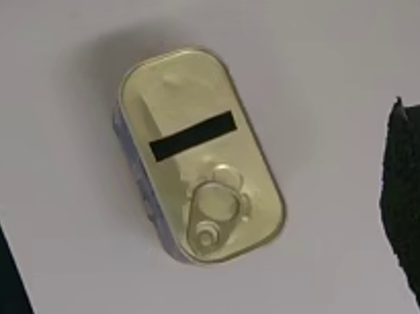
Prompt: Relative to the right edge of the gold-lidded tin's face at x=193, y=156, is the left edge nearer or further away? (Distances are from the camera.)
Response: Nearer

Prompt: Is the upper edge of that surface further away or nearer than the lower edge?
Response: Further away

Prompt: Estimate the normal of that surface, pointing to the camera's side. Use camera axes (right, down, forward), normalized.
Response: [0.20, -0.16, -0.97]

